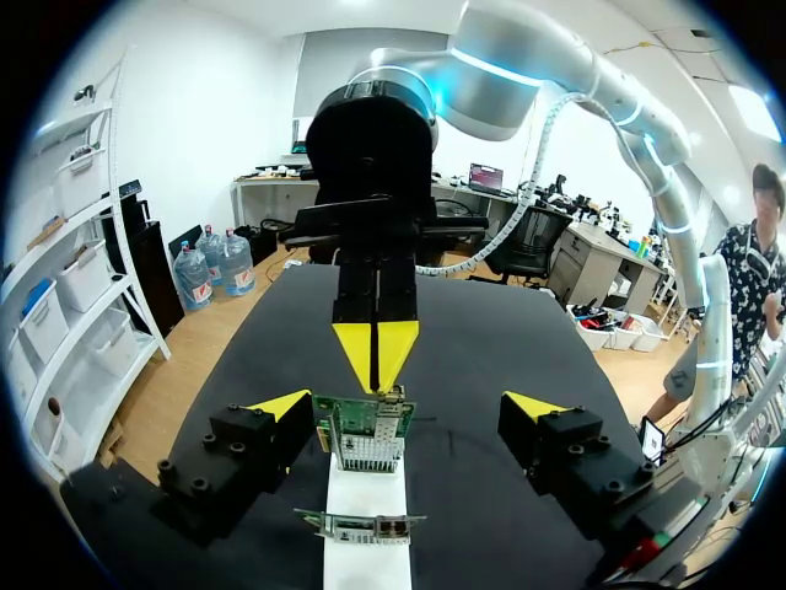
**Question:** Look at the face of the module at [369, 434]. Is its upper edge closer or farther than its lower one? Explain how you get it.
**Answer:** Normal (right, down, forward): [-0.01, 0.50, -0.87]
Result: closer

